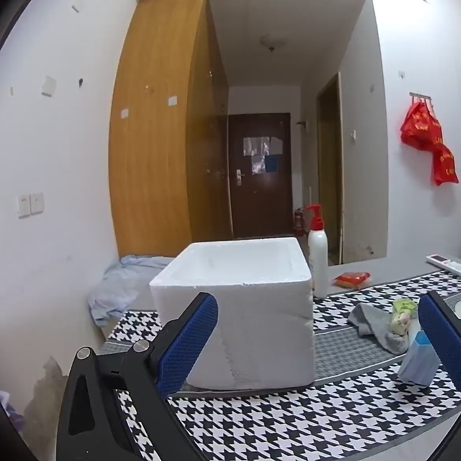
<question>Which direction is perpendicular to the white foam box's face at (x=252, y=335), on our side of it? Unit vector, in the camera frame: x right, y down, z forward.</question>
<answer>x=-0.15, y=0.22, z=-0.96</answer>
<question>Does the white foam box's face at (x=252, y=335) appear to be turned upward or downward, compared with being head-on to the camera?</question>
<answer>down</answer>
